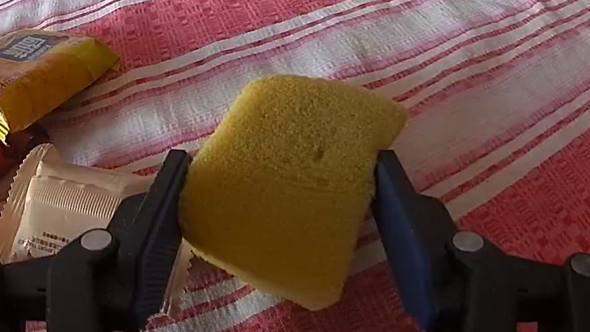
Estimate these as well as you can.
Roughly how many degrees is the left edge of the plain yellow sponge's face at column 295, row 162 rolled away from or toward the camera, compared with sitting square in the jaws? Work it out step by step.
Normal (right, down, forward): (0.06, -0.46, -0.88)
Line between the fingertips: (1.00, 0.00, 0.04)
Result: 2° toward
